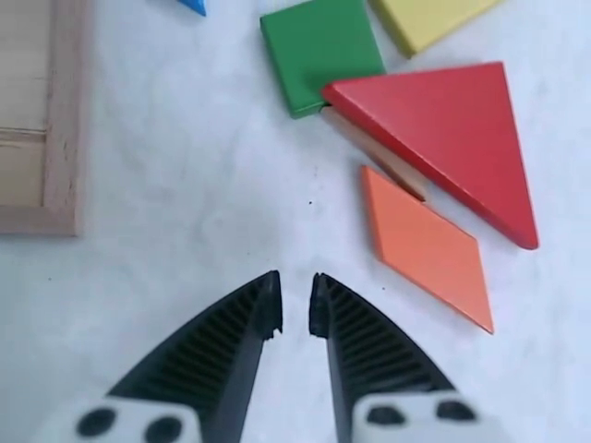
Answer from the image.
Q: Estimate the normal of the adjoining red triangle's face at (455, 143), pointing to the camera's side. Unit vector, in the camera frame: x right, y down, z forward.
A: [0.23, -0.02, -0.97]
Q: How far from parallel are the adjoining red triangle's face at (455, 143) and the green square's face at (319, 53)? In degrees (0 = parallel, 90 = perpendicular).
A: 11 degrees
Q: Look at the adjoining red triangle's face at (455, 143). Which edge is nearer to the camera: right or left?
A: left
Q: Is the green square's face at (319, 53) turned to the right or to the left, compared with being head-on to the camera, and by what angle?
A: 6 degrees right
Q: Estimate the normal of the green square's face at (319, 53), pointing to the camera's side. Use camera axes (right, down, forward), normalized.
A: [0.04, 0.00, -1.00]
